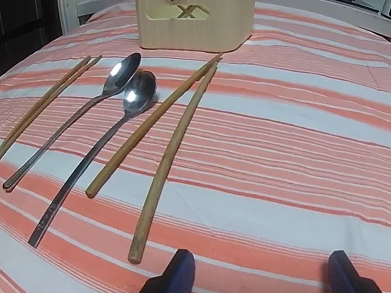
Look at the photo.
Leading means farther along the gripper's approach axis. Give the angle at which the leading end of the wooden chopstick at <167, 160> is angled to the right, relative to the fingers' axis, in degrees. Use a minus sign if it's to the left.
4

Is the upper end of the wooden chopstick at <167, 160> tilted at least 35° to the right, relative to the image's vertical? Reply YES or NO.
NO

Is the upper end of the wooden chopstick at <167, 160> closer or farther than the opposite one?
farther

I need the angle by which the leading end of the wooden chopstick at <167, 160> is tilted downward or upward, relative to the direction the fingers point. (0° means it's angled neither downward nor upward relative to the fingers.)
up by 36°

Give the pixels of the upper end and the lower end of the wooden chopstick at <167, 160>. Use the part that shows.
<215, 62> and <131, 262>

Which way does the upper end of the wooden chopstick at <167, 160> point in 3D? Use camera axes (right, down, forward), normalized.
[0.24, -0.67, 0.71]

